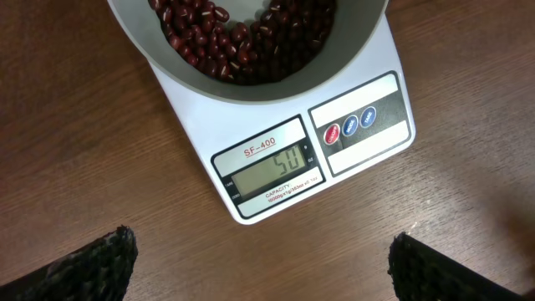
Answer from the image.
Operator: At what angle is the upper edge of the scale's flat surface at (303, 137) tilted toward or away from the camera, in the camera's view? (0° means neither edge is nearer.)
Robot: Toward the camera by 14°
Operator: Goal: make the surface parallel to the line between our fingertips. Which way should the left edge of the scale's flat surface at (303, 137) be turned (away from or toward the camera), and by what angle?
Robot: Turn it away from the camera by 10°
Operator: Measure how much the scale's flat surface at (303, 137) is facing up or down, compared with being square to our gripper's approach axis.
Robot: Up by 10°
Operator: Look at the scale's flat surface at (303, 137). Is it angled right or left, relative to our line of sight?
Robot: Right
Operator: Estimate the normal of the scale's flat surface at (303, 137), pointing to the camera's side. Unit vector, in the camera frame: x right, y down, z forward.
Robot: (0.17, 0.27, -0.95)
